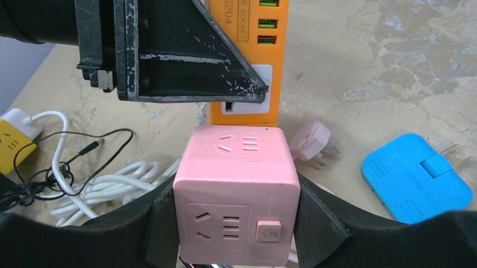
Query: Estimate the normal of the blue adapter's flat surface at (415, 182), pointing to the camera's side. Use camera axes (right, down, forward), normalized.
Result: x=-0.36, y=-0.32, z=-0.88
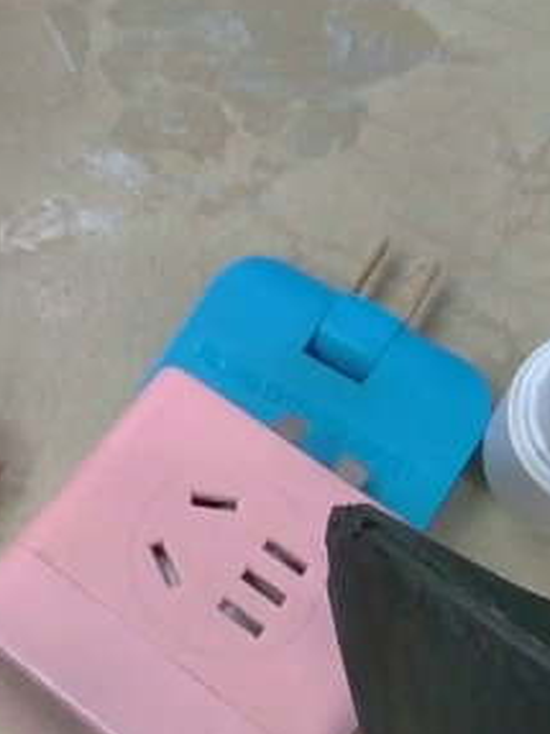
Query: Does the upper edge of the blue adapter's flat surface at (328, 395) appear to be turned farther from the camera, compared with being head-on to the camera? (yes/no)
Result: Yes.
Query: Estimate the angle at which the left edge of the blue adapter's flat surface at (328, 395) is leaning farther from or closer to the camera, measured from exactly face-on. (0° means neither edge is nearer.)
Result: 0°.
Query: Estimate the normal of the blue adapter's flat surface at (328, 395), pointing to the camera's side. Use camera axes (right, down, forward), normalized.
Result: x=-0.04, y=-0.28, z=-0.96
